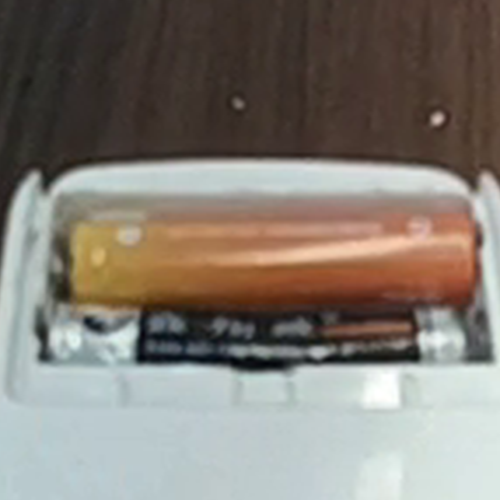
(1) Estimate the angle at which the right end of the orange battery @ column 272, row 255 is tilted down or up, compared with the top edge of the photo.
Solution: up by 2 degrees
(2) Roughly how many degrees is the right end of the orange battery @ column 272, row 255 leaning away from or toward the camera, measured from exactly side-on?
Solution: away by 1 degree
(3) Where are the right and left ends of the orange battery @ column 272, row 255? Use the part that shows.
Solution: column 477, row 247 and column 67, row 261
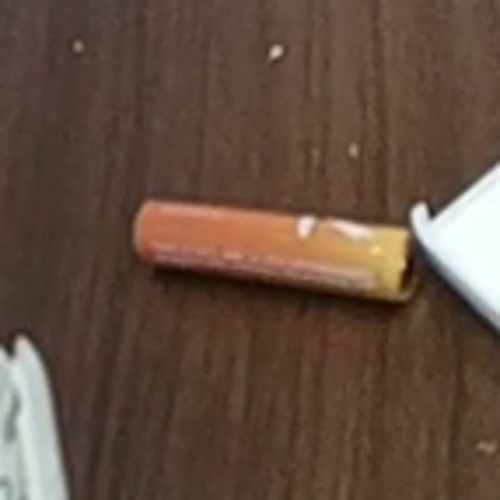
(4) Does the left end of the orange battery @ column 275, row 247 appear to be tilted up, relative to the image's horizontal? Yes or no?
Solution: yes
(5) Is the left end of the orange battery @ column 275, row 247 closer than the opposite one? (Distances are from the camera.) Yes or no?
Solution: no
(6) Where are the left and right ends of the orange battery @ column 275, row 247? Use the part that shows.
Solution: column 134, row 228 and column 416, row 269
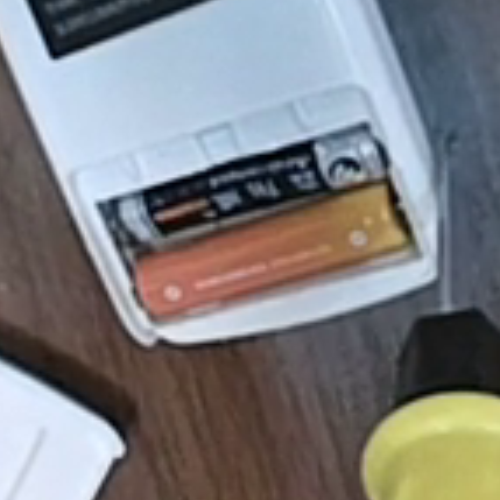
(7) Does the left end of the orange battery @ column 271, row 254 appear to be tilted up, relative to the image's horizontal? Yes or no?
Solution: no
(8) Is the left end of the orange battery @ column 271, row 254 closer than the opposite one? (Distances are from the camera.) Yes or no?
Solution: no
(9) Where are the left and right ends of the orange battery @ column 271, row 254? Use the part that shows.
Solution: column 138, row 292 and column 403, row 213
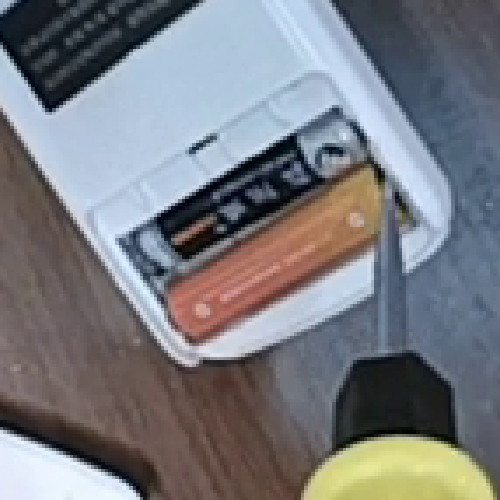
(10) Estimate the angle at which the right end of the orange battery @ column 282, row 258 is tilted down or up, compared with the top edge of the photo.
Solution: up by 30 degrees
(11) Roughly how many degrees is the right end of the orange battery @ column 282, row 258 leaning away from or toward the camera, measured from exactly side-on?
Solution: toward by 20 degrees
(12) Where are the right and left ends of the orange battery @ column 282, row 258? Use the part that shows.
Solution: column 391, row 193 and column 173, row 321
